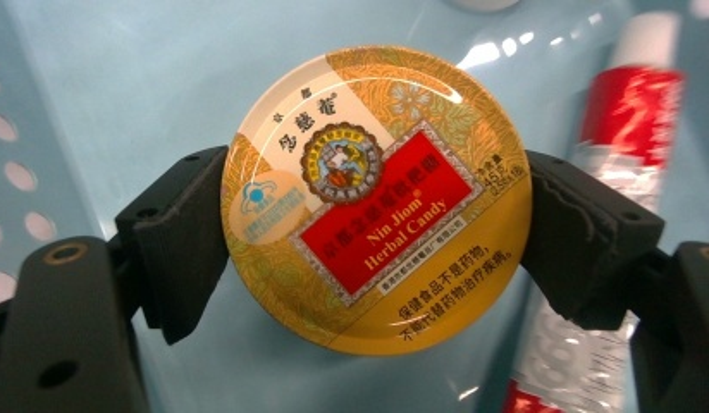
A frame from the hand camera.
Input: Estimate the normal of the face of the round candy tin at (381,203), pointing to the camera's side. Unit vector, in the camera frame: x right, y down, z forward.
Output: (0.02, 0.05, -1.00)
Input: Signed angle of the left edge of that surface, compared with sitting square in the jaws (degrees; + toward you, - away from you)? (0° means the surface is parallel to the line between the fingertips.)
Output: -1
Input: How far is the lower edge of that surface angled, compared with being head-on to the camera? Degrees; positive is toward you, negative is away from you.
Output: -3
